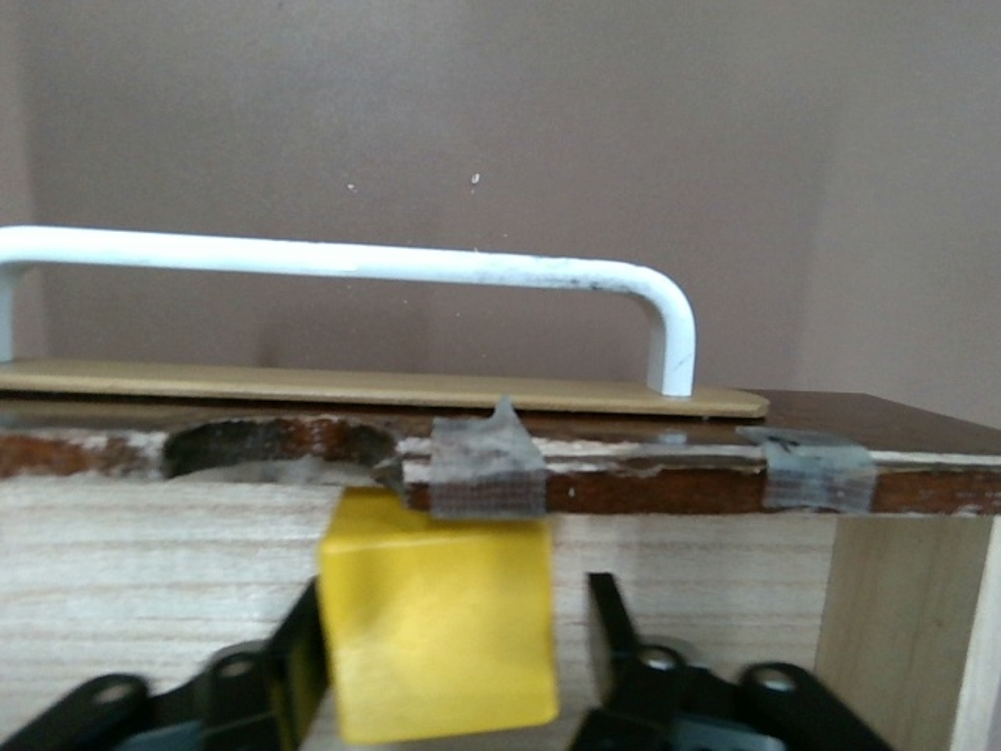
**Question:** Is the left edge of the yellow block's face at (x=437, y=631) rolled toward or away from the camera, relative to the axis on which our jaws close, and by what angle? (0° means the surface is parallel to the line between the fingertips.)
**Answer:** Toward by 5°.

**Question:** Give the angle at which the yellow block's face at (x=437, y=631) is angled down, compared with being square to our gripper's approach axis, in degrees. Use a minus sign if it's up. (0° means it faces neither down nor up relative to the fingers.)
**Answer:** 4

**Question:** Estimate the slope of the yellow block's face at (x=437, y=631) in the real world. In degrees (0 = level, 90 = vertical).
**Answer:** 2°.

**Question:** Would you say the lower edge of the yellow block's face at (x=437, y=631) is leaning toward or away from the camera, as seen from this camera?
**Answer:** Away.

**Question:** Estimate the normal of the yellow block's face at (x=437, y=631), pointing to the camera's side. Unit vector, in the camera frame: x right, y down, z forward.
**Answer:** x=0.09, y=0.19, z=-0.98

